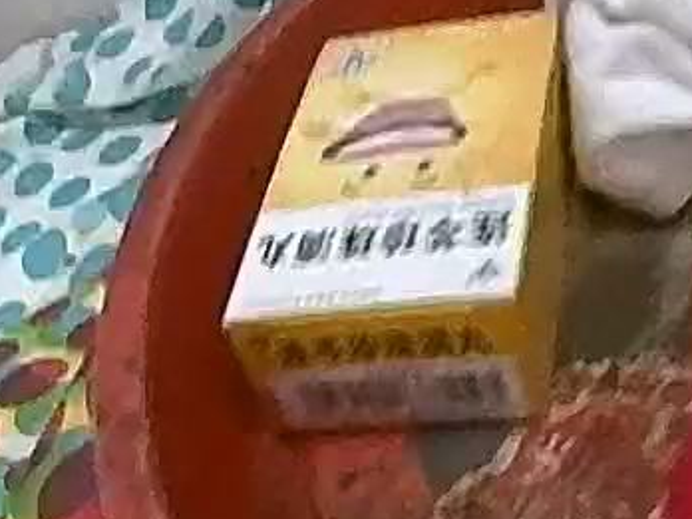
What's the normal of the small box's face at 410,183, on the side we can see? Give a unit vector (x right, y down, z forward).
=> x=-0.29, y=-0.72, z=-0.63
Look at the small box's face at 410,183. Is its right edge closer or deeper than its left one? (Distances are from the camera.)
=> Closer
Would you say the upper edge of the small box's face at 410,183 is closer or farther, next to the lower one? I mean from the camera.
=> Farther
